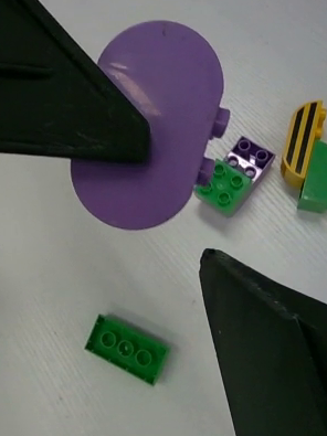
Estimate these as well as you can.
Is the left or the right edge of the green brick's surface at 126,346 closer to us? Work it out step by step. Normal (right, down, forward): (-0.19, -0.26, -0.95)
Result: Right
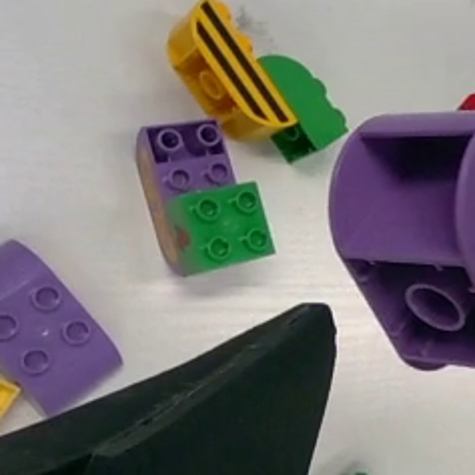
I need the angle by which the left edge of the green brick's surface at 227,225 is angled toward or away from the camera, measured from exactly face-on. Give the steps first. Normal (right, down, forward): (0.30, -0.08, -0.95)
Result: 17° toward
